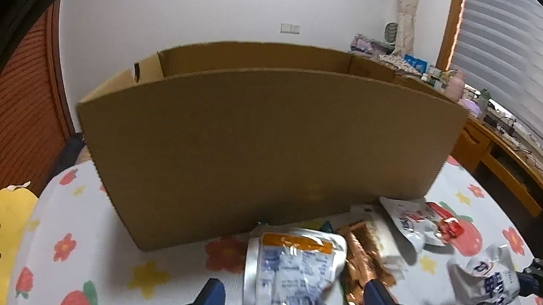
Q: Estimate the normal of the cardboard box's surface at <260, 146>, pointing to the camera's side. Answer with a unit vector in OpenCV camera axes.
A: x=0.27, y=0.56, z=-0.79
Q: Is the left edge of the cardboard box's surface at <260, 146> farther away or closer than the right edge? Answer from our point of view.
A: closer
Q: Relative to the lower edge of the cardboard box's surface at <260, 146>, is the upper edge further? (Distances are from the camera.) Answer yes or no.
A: no
